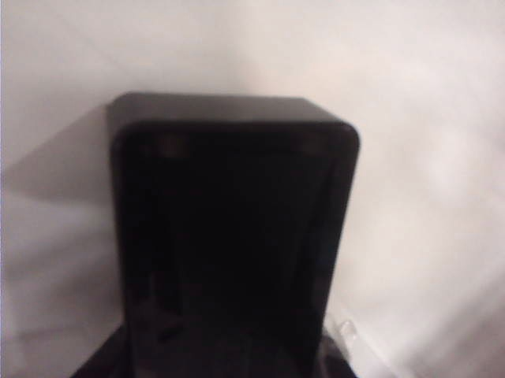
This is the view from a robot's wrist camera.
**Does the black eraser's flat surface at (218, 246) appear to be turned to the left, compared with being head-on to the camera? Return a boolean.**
False

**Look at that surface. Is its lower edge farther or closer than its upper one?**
Farther.

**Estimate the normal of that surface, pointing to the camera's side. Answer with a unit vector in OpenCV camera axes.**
(0.25, 0.34, -0.90)

